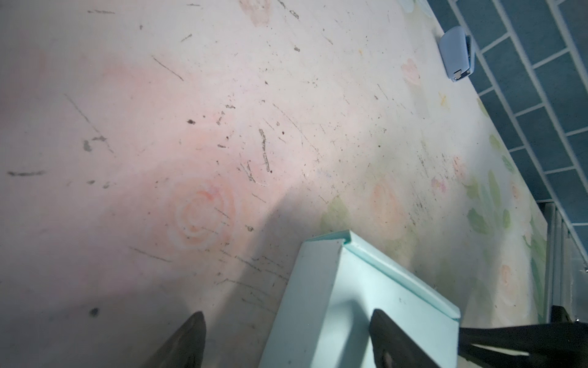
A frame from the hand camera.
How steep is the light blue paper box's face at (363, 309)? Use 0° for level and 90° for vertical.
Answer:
2 degrees
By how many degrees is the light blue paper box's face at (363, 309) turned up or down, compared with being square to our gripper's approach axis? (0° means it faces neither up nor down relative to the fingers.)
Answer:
38 degrees up
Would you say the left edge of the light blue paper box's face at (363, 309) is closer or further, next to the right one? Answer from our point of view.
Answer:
closer
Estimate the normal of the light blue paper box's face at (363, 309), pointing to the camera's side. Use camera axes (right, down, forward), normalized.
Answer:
[0.46, -0.24, -0.85]
